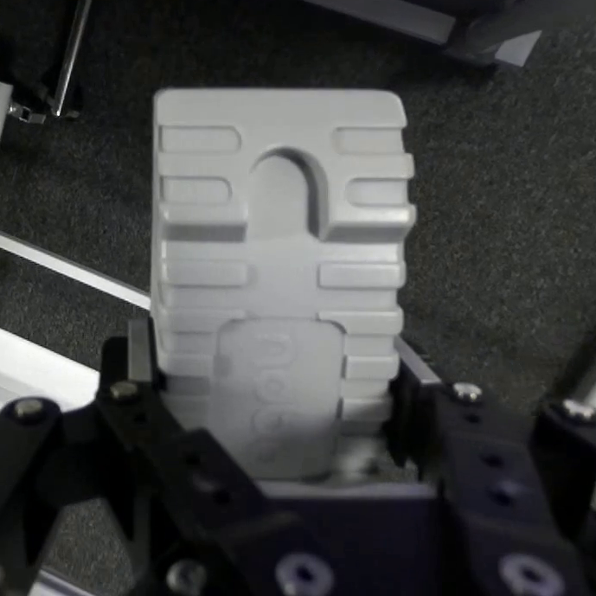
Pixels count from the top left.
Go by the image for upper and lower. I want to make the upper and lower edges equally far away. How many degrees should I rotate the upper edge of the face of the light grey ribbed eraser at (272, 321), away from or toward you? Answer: turn it away from me by 16°
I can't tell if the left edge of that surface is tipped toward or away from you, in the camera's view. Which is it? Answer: toward
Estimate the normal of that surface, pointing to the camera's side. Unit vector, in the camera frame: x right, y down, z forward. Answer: [0.29, 0.22, -0.93]
